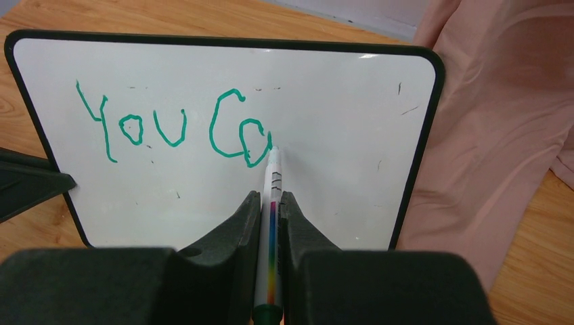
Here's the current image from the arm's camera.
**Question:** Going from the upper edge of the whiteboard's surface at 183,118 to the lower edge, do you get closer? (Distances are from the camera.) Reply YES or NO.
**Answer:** NO

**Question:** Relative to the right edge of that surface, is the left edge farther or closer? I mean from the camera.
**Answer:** Farther.

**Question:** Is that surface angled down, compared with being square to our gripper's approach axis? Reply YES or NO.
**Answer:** NO

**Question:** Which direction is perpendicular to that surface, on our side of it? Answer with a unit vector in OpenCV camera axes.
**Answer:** [-0.10, 0.45, -0.89]

